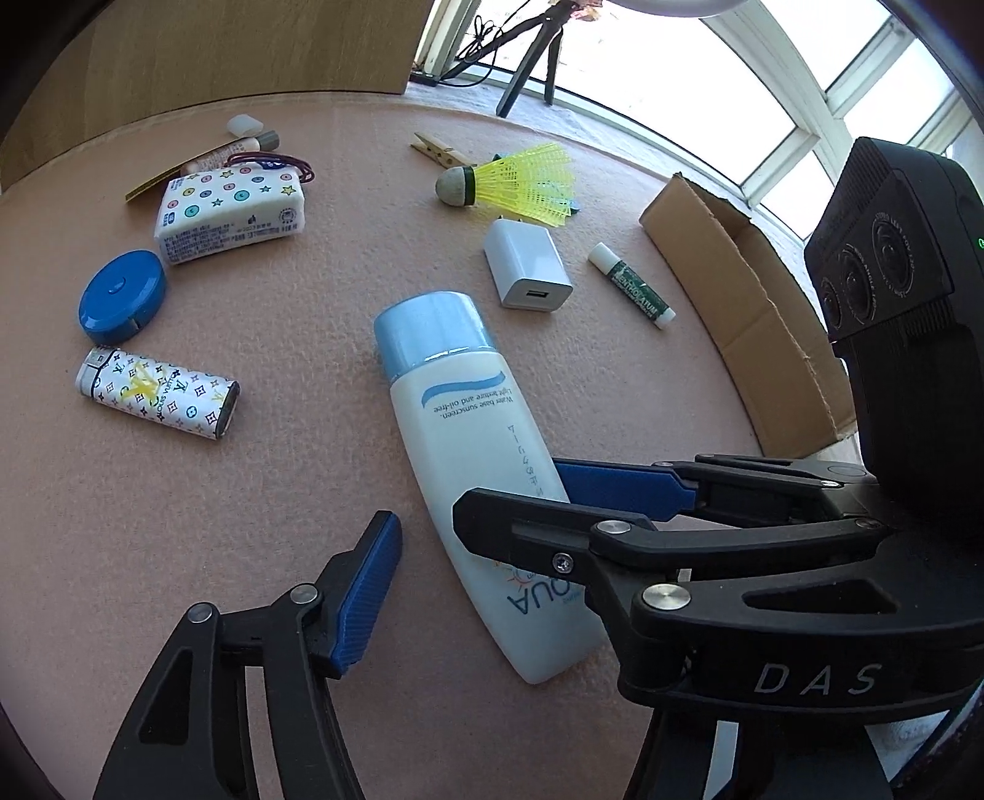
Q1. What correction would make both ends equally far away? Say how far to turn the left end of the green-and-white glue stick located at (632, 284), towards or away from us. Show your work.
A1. Ends: left (593, 248); right (669, 323)
Axis, right to left (right, down, forward): (-0.69, -0.72, 0.09)
Result: Turn it towards us by 3°

